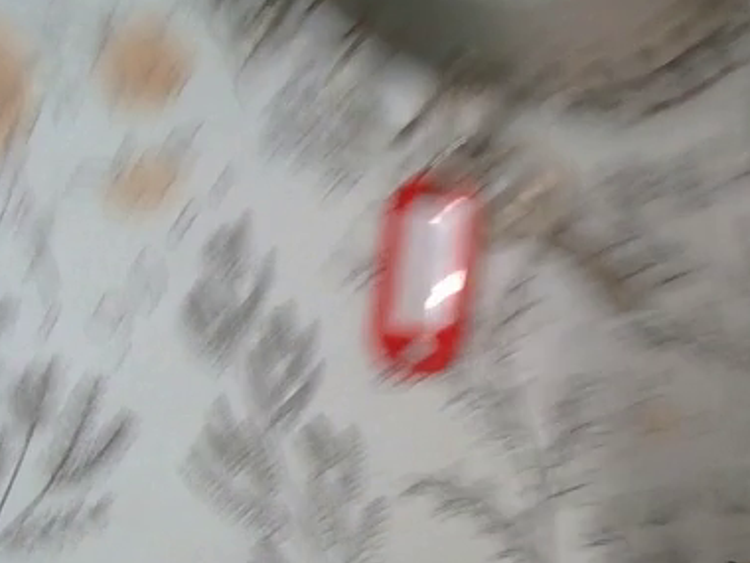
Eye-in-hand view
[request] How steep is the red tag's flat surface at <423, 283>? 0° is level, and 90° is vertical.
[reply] 0°
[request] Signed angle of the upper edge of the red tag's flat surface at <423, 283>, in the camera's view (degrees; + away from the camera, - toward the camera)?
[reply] 3
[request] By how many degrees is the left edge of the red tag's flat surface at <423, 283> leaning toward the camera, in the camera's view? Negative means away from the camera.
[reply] 0
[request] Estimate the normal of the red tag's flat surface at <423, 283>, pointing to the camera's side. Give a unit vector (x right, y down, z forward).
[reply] (-0.06, -0.05, -1.00)
